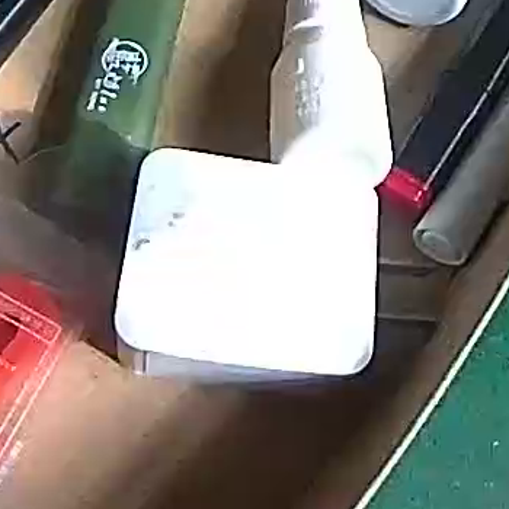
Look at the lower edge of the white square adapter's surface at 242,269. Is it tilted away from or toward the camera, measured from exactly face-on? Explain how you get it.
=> Normal (right, down, forward): [0.10, -0.35, -0.93]
Result: Toward the camera
